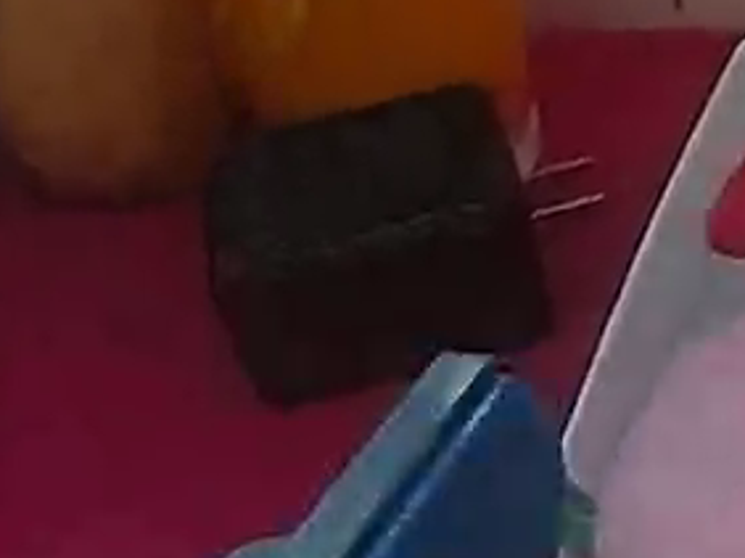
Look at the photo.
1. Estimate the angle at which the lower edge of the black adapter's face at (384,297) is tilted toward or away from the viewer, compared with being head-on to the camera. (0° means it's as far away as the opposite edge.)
away from the viewer by 37°
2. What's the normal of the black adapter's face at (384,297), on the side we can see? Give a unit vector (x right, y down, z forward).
(0.08, 0.59, -0.80)
